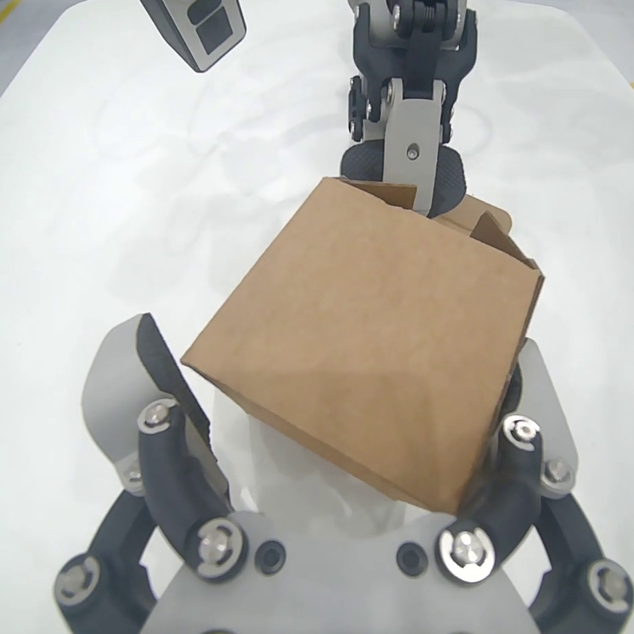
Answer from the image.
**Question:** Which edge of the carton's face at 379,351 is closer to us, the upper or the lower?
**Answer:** lower

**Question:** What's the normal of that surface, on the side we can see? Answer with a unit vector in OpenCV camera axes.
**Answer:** [-0.07, -0.41, -0.91]

